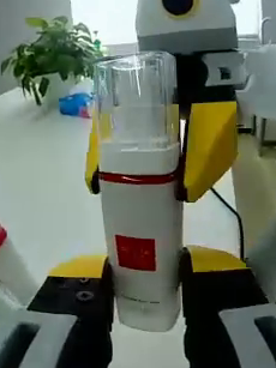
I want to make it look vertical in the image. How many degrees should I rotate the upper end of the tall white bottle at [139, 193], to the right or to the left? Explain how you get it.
Ends: upper [132, 52]; lower [147, 331]
Result: Turn it right by 3°

